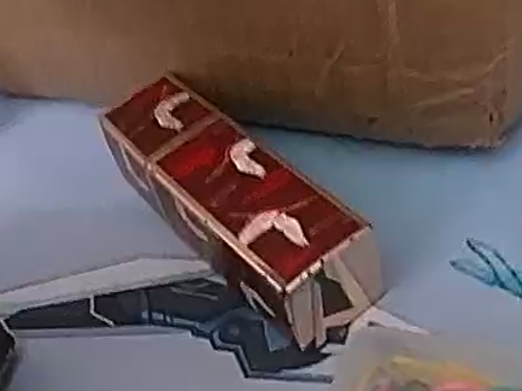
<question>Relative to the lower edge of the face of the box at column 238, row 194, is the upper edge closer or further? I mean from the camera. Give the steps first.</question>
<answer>Normal (right, down, forward): (-0.23, -0.67, -0.70)
Result: further</answer>
